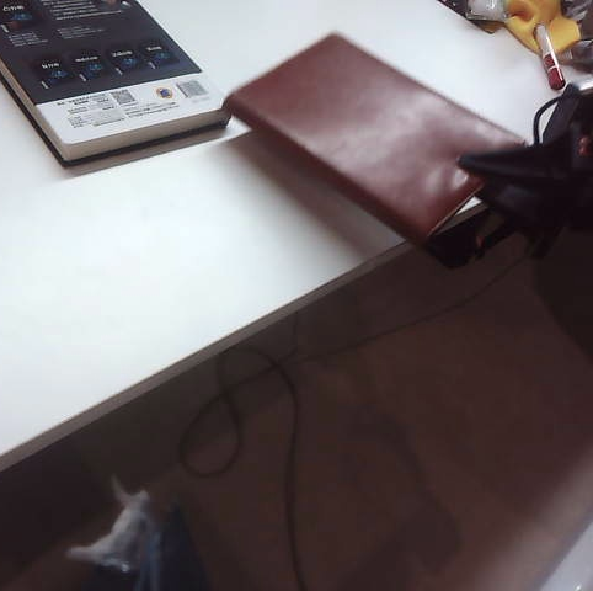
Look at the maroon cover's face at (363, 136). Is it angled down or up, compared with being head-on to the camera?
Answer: Up
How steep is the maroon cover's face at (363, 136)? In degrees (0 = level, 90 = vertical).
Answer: 10 degrees
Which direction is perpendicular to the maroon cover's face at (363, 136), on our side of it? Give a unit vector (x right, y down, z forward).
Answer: [0.21, -0.53, -0.82]
